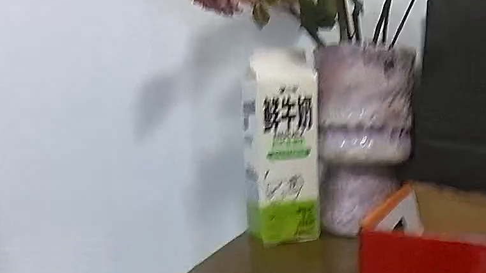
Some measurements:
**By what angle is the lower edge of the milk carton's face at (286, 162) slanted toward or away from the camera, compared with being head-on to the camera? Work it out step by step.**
Normal (right, down, forward): [0.23, 0.03, -0.97]
Result: away by 5 degrees

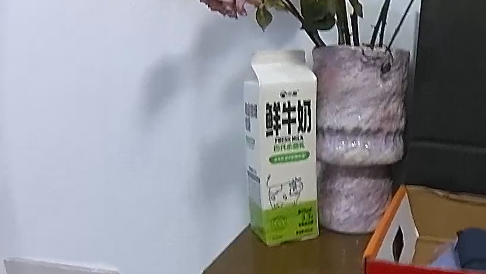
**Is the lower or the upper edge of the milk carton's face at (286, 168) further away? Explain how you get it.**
Normal (right, down, forward): [0.25, 0.12, -0.96]
Result: lower

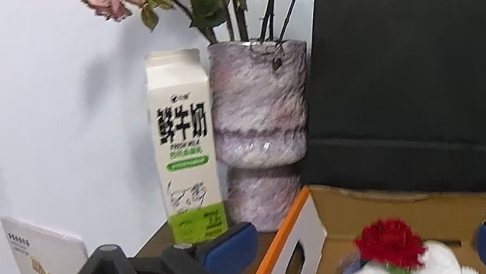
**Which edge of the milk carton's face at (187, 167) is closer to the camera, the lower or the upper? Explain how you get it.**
Normal (right, down, forward): [0.33, 0.20, -0.92]
Result: upper

